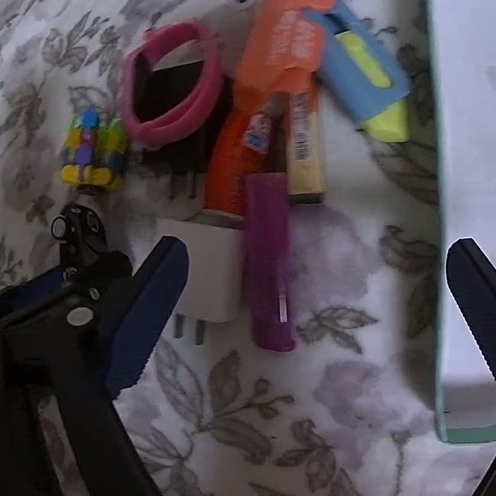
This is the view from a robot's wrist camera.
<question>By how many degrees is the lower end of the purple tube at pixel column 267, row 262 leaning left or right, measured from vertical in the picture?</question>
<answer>1 degree right</answer>
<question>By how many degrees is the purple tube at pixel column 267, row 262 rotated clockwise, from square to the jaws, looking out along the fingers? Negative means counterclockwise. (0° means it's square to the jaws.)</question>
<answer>-1</answer>
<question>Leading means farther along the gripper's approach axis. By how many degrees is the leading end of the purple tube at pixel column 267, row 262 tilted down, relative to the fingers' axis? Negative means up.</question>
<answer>-66</answer>
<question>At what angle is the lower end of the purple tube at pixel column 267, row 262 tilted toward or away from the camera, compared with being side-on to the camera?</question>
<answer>10 degrees away</answer>
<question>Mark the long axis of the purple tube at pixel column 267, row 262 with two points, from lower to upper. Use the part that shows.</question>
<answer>column 270, row 352 and column 265, row 171</answer>
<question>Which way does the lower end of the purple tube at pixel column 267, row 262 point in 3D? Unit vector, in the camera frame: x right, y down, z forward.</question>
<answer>(0.01, 0.99, 0.13)</answer>
